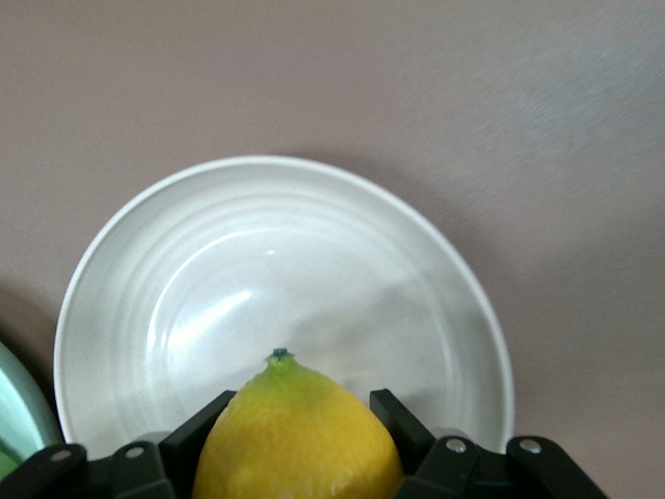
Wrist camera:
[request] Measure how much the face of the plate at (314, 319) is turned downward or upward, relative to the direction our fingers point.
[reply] upward by 2 deg
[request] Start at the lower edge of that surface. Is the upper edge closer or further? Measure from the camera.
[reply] closer
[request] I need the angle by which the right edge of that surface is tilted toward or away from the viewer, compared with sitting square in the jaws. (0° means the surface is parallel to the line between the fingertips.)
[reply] toward the viewer by 11 deg
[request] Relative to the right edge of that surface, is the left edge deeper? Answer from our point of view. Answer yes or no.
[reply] yes
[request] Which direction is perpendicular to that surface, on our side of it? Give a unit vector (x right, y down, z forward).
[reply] [-0.19, 0.08, -0.98]
